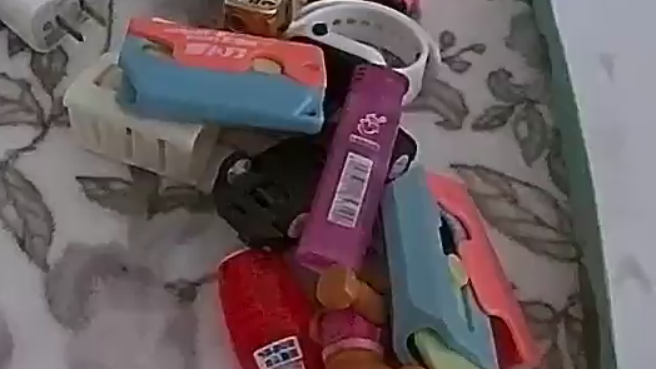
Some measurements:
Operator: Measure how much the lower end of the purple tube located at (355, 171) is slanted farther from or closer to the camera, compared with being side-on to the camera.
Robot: 36 deg closer to the camera
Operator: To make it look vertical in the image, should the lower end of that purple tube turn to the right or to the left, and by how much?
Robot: turn it 16 deg to the right
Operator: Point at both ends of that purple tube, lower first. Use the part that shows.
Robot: (324, 275) and (384, 67)
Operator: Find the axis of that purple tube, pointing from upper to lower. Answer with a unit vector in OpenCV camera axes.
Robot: [-0.25, 0.79, -0.56]
